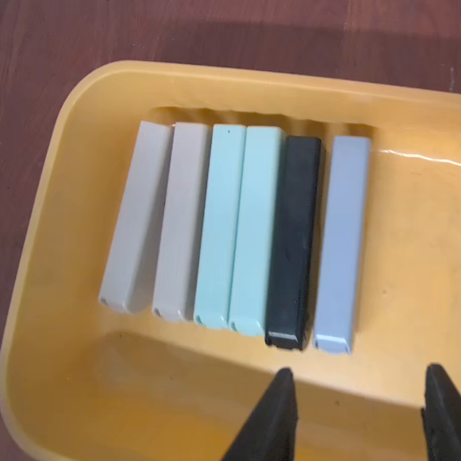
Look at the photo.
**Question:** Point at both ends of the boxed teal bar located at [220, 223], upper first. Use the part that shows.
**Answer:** [231, 123] and [208, 329]

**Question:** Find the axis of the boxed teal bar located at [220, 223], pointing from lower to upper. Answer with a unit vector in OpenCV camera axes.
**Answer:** x=0.09, y=-1.00, z=-0.02

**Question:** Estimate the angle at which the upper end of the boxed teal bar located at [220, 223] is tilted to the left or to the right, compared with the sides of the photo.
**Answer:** 6 degrees right

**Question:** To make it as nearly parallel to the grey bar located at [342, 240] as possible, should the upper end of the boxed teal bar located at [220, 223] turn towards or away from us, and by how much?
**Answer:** Turn it 1 degree towards us

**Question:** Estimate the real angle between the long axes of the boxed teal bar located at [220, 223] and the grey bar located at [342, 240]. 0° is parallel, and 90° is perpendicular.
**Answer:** 1 degree

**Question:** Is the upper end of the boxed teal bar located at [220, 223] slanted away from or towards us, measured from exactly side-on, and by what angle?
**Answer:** 0 degrees

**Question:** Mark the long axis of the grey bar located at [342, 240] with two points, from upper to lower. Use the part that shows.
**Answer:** [352, 136] and [331, 353]

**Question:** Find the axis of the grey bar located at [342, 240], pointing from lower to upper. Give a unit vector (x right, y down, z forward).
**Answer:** x=0.10, y=-0.99, z=-0.04

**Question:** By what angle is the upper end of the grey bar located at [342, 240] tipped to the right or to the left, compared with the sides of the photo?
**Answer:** 5 degrees right

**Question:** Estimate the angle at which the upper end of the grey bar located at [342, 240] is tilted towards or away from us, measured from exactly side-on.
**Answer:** 2 degrees towards

